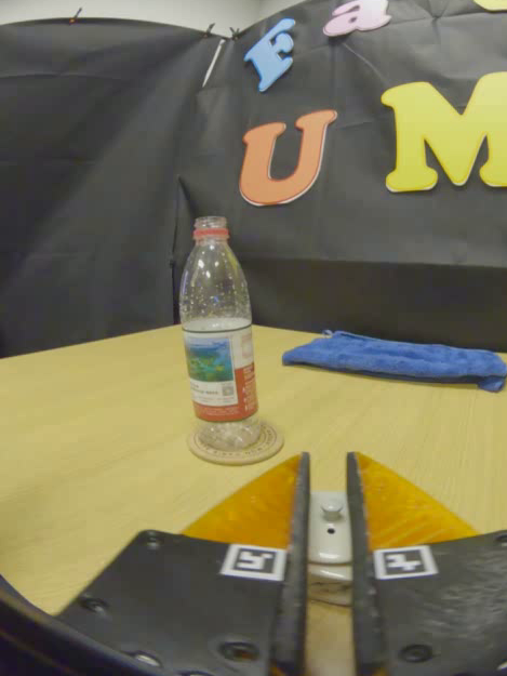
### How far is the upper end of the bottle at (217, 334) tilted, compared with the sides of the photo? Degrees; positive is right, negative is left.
-4

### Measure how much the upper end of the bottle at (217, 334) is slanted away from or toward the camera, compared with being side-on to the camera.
toward the camera by 5°

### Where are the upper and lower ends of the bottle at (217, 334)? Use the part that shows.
(214, 216) and (232, 451)

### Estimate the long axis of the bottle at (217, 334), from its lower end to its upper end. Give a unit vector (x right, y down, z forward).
[-0.06, -0.99, -0.10]

